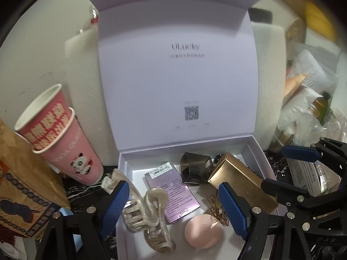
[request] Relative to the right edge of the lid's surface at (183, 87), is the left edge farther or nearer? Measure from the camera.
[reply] nearer
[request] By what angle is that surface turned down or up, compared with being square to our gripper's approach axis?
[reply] 12 degrees down
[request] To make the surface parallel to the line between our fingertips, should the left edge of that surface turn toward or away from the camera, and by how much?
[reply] turn it 5 degrees away from the camera
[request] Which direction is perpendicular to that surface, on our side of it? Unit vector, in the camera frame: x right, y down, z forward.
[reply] [0.10, 0.35, -0.93]
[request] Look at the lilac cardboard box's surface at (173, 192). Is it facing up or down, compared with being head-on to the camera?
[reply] up
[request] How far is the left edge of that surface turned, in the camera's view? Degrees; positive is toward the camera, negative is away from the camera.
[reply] -2
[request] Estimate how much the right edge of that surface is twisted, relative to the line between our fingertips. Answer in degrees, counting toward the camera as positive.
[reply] 3
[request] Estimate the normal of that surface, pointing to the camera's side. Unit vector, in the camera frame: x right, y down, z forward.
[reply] [-0.04, -0.69, -0.72]
